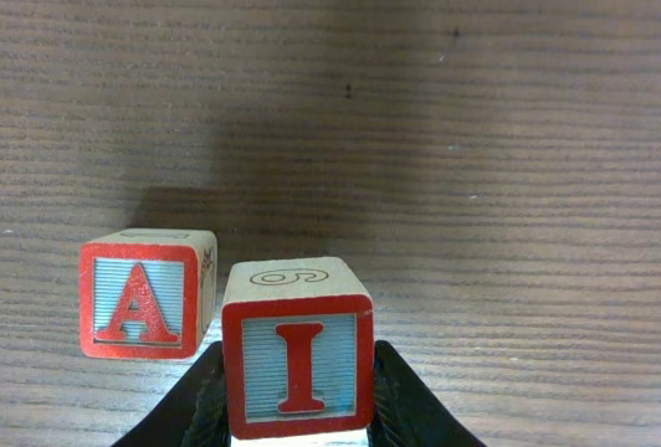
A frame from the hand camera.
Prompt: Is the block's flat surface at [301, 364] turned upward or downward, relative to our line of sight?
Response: Downward.

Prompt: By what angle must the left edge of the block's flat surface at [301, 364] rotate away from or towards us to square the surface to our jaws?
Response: Turn it 2 deg away from us.

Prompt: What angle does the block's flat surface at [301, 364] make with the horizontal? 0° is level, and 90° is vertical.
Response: 1 deg.

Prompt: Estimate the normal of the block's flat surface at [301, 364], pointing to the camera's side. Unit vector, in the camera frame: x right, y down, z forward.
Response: x=0.13, y=0.09, z=-0.99

